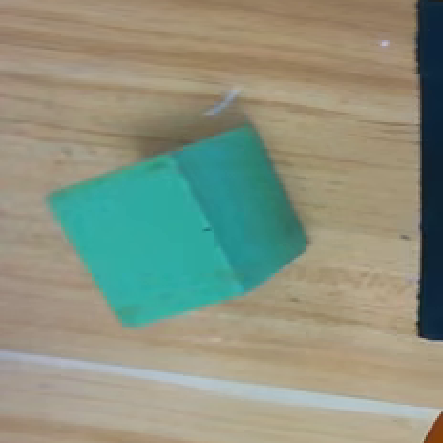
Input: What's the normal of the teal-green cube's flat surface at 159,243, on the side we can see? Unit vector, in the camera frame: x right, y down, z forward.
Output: x=-0.50, y=0.30, z=-0.82
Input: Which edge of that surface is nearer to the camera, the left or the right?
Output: right
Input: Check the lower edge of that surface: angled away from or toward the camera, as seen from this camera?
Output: away
